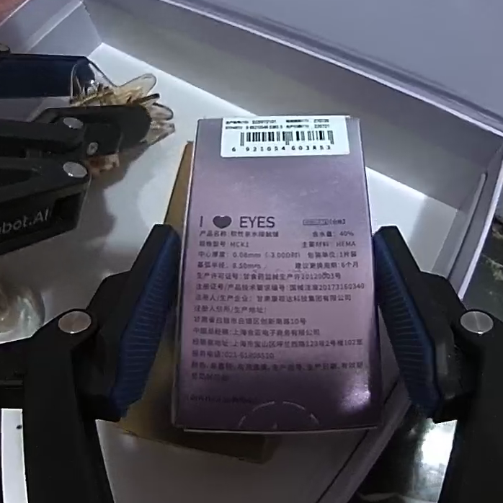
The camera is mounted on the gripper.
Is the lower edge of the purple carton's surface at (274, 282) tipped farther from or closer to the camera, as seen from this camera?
closer
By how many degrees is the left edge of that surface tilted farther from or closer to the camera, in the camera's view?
1° farther
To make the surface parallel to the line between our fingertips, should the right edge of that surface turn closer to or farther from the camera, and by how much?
turn it 1° farther from the camera
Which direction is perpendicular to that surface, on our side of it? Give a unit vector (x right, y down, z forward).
[-0.06, -0.31, -0.95]
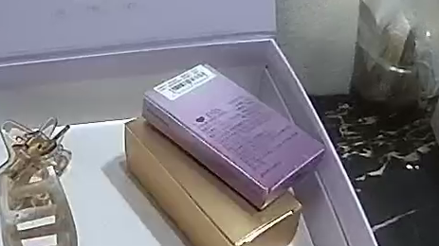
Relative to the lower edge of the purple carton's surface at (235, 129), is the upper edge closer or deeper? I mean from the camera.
deeper
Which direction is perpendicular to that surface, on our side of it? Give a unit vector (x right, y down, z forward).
[0.16, -0.75, -0.64]
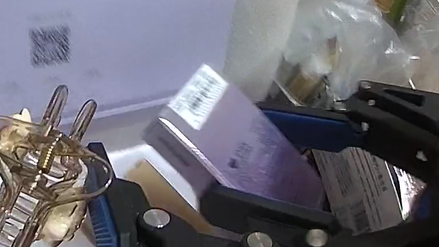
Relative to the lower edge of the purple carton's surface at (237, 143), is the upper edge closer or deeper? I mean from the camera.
deeper
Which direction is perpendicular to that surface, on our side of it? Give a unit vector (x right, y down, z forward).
[0.60, -0.48, -0.64]
